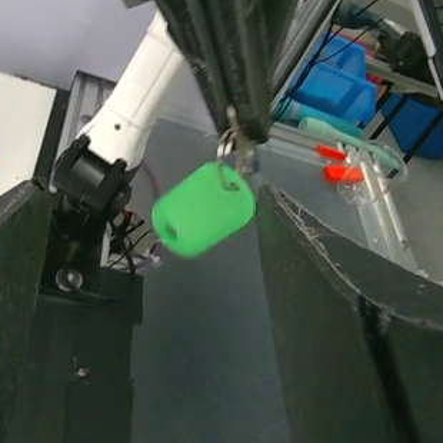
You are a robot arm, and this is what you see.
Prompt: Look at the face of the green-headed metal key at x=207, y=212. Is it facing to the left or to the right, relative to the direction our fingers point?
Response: left

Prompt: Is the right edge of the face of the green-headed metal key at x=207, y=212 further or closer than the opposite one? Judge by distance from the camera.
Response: closer

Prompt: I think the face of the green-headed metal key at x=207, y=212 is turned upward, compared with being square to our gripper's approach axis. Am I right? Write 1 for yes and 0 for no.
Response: 1

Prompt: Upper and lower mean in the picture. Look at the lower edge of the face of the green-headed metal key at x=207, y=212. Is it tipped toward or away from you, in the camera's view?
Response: away

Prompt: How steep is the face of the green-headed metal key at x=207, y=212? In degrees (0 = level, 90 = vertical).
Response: 66 degrees

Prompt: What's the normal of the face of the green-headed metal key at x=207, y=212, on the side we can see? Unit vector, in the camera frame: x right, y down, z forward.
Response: [-0.18, 0.30, -0.94]

